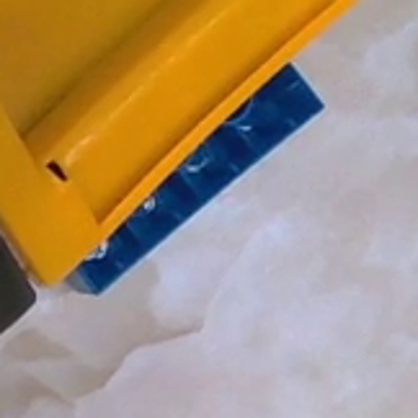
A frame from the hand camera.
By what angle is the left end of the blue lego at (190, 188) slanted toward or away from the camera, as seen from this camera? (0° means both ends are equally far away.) Toward by 18 degrees.
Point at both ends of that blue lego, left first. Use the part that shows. (80, 289) and (306, 82)
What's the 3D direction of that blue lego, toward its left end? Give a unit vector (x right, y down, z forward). (-0.69, 0.65, -0.30)
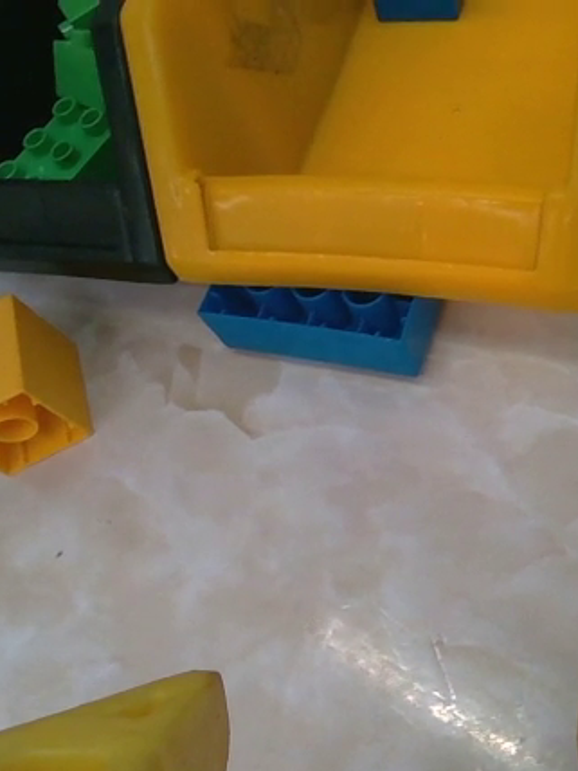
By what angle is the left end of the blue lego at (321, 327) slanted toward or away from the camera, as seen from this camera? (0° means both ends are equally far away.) Away by 28 degrees.
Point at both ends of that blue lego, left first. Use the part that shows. (200, 315) and (438, 340)
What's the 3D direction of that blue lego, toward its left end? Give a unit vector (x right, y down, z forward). (-0.86, -0.12, 0.50)
